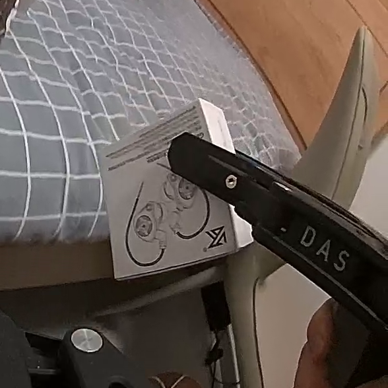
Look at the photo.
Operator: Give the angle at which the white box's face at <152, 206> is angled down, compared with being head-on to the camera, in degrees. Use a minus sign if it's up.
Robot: 3
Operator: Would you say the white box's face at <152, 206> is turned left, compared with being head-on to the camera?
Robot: yes
